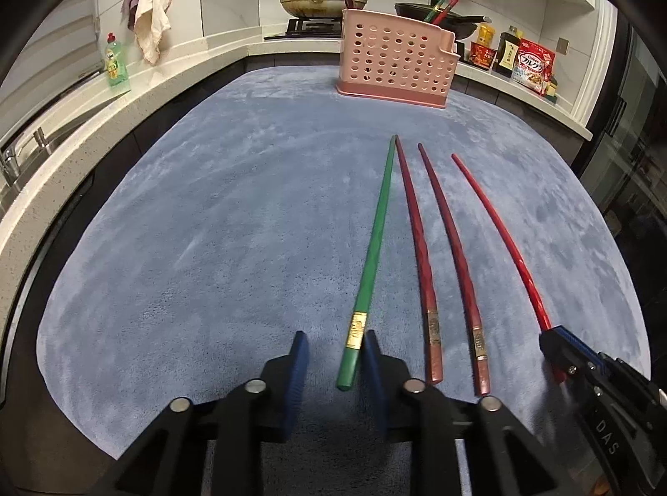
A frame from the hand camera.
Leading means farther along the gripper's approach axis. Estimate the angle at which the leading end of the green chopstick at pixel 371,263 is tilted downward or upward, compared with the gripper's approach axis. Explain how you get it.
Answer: Ends: upper 393,135; lower 342,390
Axis, lower to upper (right, down, forward): (0.24, -0.75, 0.62)
Fingers: (-0.01, -0.18, 0.98)
Result: up by 40 degrees
